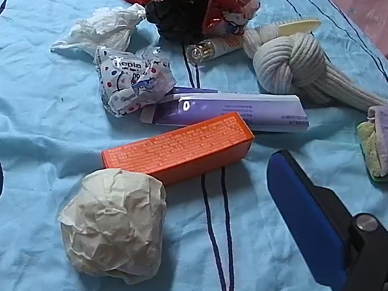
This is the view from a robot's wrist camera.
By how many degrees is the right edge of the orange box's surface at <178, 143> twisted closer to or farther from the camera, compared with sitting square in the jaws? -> Closer by 2 degrees
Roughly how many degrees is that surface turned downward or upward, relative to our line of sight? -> Up by 34 degrees
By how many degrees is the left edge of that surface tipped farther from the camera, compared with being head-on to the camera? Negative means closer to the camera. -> -6
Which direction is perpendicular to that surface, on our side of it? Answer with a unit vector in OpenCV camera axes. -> (0.12, -0.56, -0.82)
